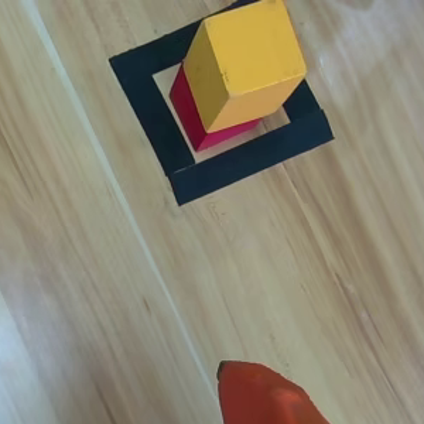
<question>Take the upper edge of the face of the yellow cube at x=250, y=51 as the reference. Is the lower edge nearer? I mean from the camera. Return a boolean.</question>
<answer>true</answer>
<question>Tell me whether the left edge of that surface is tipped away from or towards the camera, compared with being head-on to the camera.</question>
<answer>towards the camera</answer>
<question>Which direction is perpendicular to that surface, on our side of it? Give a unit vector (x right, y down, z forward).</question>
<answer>(0.26, -0.27, -0.93)</answer>
